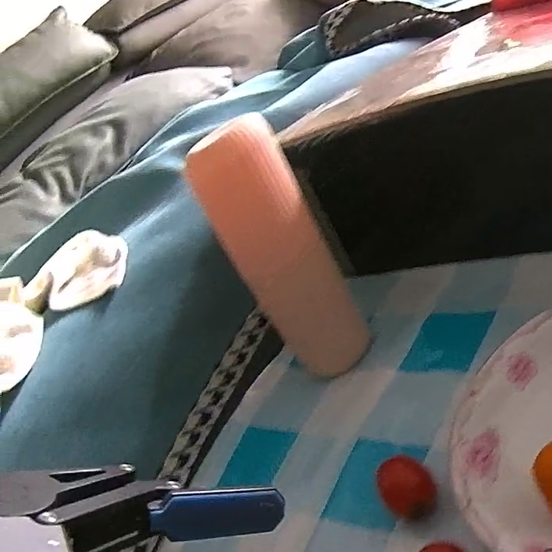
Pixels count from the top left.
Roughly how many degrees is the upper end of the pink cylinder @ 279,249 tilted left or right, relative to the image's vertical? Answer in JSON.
{"direction": "left", "degrees": 29}
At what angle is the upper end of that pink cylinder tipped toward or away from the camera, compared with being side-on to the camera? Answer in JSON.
{"direction": "toward", "degrees": 21}
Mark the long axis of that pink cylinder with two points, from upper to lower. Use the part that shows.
218,128 and 349,368
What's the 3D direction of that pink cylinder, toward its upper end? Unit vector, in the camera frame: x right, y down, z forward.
(-0.50, -0.78, -0.36)
